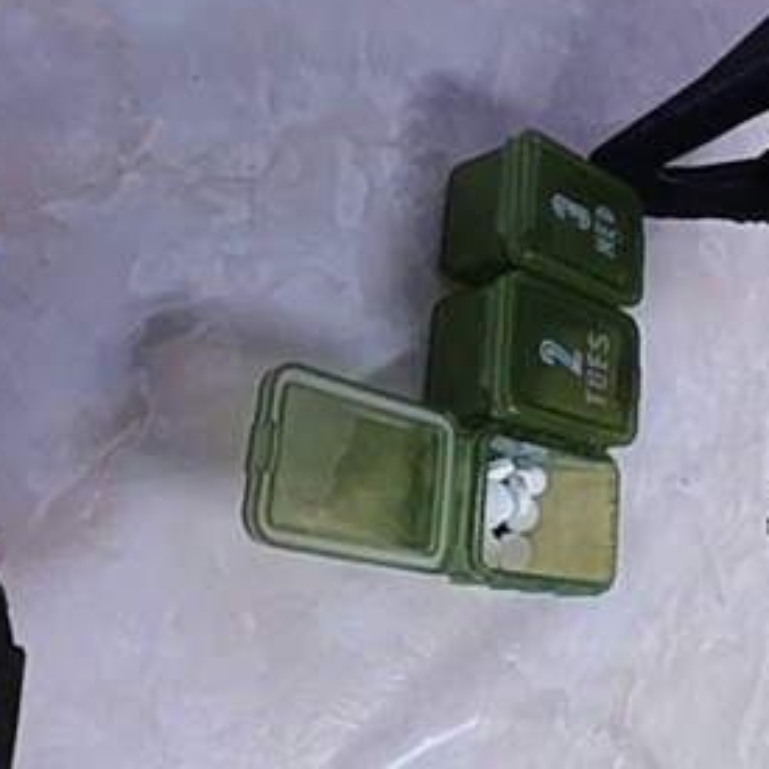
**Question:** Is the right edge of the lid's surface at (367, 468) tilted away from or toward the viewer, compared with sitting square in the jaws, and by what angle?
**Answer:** 43° away from the viewer

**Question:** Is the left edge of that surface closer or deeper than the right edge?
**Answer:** closer

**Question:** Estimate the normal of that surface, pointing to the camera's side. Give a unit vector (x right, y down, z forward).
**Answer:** x=0.66, y=-0.10, z=-0.75

